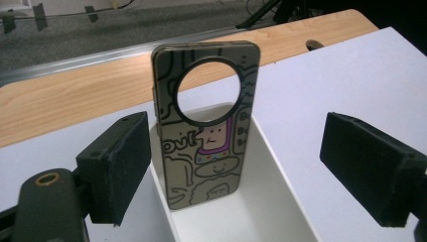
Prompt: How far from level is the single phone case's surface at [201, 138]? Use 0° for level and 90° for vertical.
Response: 62°

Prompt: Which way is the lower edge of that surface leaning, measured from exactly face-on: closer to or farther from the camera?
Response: farther from the camera

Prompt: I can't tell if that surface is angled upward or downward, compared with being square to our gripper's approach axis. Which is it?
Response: downward

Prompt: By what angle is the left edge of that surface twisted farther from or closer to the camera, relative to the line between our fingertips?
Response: 21° closer to the camera

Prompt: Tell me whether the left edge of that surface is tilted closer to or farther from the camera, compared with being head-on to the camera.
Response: closer to the camera

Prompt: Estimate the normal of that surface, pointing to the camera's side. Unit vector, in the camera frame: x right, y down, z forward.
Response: x=0.36, y=0.53, z=-0.77

